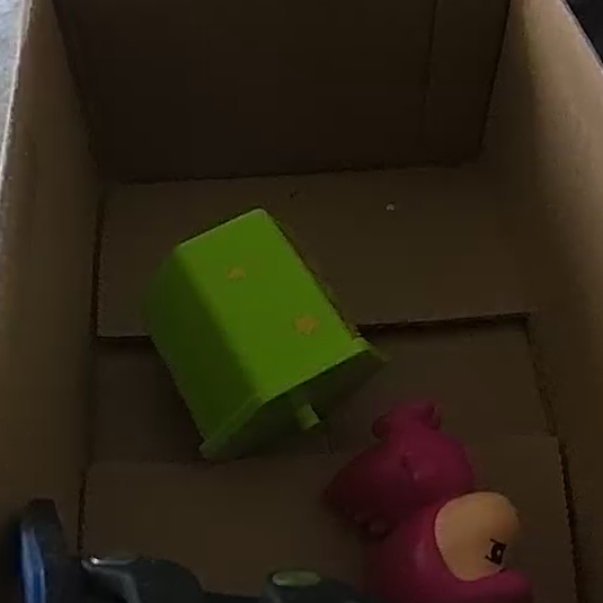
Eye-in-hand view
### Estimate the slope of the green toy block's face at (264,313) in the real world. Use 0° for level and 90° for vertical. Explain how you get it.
Normal (right, down, forward): x=0.13, y=-0.49, z=-0.86
Up: x=0.00, y=-0.61, z=-0.79
Result: 10°

